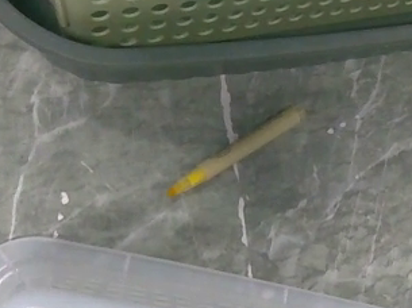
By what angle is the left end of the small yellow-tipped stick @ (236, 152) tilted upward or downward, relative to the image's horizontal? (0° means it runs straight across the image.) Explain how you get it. Ends: left (168, 195); right (304, 110)
Result: Down by 32°
